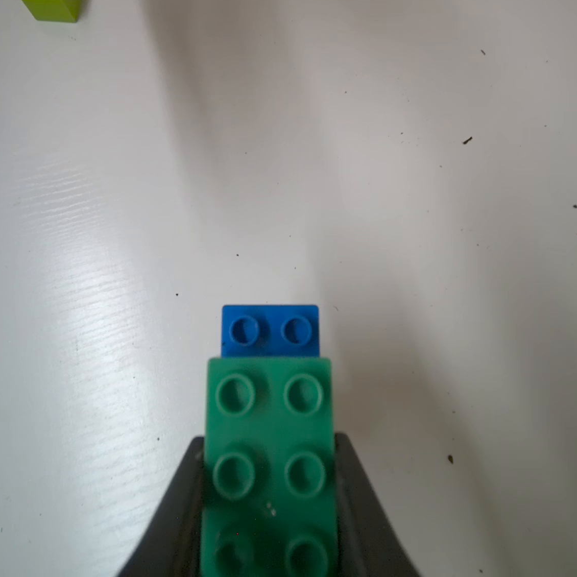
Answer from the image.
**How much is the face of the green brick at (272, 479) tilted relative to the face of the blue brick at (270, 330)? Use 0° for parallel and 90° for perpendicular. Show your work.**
Normal (right, down, forward): x=0.04, y=-0.15, z=-0.99
Other normal: x=0.06, y=-0.07, z=-1.00
Result: 5 degrees

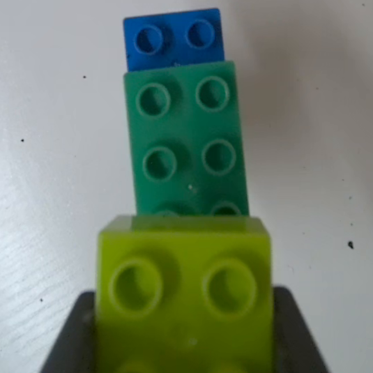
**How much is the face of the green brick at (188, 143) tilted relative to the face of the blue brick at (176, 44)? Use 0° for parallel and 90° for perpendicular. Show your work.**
Normal (right, down, forward): x=0.00, y=0.20, z=-0.98
Other normal: x=0.08, y=0.21, z=-0.97
Result: 5 degrees

